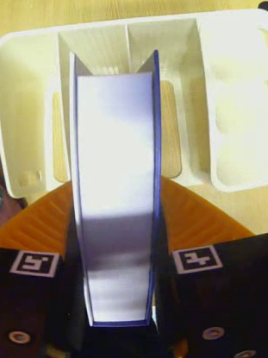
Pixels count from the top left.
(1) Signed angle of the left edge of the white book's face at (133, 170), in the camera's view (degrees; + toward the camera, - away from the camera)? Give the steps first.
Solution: Normal (right, down, forward): [0.06, 0.20, -0.98]
Result: 3
